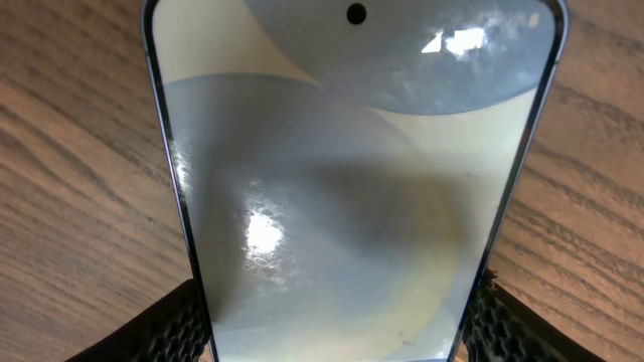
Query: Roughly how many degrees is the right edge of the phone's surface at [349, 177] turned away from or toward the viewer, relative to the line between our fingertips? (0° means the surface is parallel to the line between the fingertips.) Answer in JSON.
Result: {"direction": "none", "degrees": 0}
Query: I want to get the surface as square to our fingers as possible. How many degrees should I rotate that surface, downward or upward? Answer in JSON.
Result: {"turn": "up", "degrees": 1}
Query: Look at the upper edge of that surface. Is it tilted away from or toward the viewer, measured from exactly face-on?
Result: Toward
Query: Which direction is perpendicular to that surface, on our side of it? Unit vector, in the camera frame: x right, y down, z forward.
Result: (-0.01, 0.45, -0.89)
